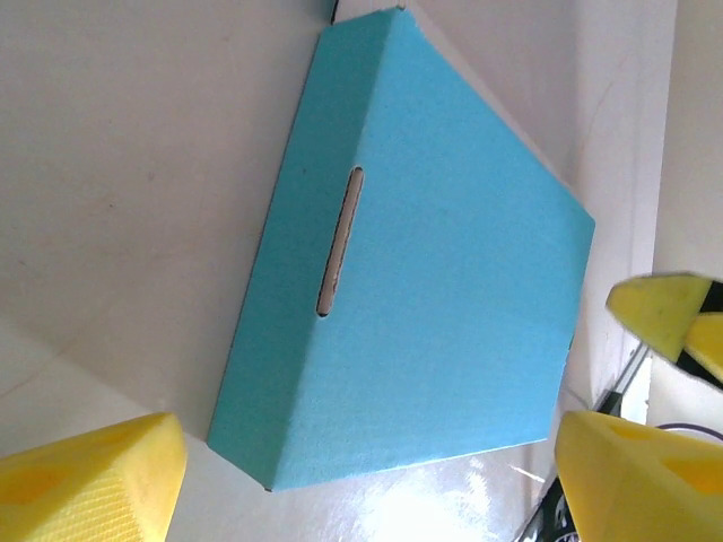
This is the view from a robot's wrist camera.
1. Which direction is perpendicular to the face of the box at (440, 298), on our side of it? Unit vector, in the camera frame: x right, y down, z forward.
[0.71, 0.13, -0.69]
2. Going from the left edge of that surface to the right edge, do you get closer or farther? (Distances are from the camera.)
farther
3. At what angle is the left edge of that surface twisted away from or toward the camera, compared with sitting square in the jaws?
toward by 46°
